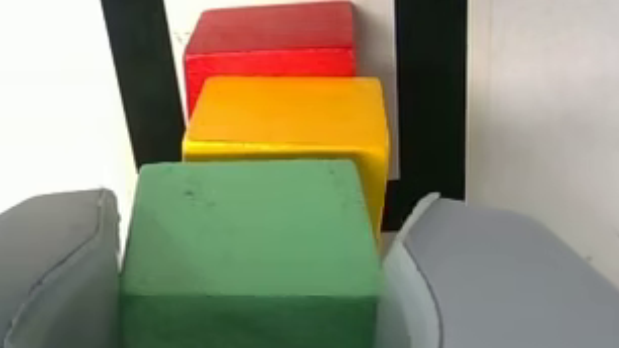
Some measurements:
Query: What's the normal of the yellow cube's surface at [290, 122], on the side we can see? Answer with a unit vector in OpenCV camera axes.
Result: (0.02, -0.91, -0.42)
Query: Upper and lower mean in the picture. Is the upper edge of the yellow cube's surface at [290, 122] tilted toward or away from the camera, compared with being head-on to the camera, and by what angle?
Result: 69° away
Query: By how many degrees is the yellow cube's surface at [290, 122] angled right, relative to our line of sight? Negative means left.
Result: 1
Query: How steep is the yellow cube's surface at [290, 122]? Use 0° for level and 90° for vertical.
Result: 89°
